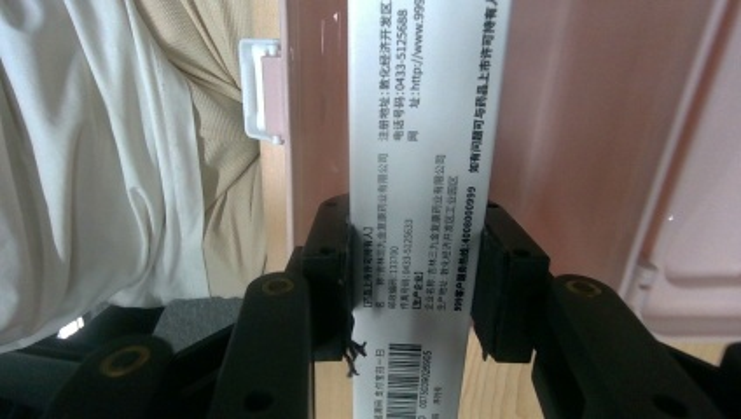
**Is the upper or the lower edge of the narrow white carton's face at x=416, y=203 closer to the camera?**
upper

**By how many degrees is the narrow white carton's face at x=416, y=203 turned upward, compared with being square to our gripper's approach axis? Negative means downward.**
-3

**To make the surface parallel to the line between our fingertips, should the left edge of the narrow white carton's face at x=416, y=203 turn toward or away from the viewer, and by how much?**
turn it 2 degrees toward the viewer

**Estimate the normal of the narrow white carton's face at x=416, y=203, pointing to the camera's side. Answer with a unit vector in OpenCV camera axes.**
(-0.03, 0.35, -0.94)

